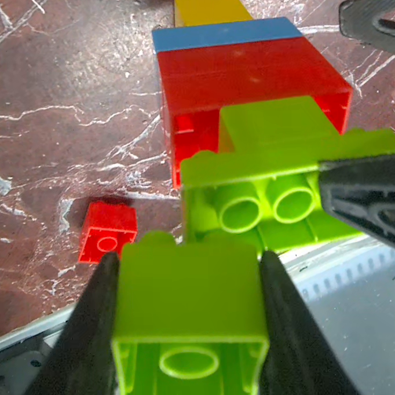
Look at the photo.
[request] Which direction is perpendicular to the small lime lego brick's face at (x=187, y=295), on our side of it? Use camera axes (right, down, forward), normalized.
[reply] [0.01, -0.56, -0.83]
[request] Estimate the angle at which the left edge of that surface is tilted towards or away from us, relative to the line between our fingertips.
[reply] 0 degrees
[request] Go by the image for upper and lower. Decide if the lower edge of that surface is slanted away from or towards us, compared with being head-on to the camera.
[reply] Towards us
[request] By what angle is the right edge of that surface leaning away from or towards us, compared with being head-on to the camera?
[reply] Towards us by 1 degree
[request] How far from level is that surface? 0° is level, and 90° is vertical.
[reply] 82 degrees
